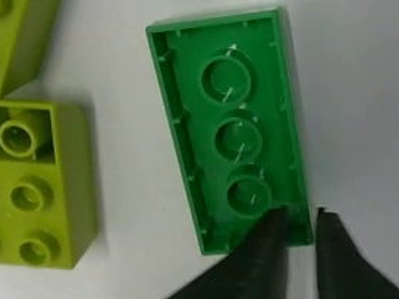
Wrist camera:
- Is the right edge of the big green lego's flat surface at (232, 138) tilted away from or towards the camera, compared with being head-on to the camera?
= towards
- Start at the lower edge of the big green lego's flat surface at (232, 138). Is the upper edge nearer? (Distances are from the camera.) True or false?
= true
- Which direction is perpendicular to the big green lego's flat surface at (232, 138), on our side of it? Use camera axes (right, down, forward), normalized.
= [-0.23, 0.37, -0.90]
